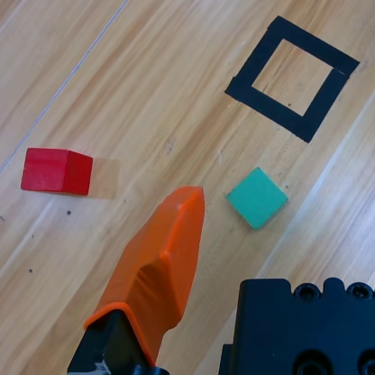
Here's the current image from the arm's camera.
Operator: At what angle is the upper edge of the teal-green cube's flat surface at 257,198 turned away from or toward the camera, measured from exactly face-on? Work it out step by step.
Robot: Normal (right, down, forward): [-0.31, -0.13, -0.94]
Result: 6 degrees away
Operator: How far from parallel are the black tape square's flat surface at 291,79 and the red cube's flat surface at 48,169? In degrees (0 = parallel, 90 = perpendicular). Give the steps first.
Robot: Normal (right, down, forward): [-0.31, -0.12, -0.94]
Other normal: [-0.32, -0.12, -0.94]
Result: 1 degree
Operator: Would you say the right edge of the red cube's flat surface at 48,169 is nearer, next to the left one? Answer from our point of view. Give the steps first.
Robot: Normal (right, down, forward): [-0.32, -0.12, -0.94]
Result: yes
